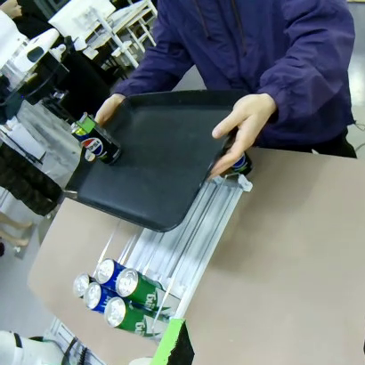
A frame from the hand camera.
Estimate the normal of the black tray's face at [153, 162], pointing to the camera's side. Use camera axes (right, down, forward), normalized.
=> x=-0.55, y=-0.53, z=-0.64
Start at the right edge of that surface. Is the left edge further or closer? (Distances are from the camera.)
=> further
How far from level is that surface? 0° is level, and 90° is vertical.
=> 2°
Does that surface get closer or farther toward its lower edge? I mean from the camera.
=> closer
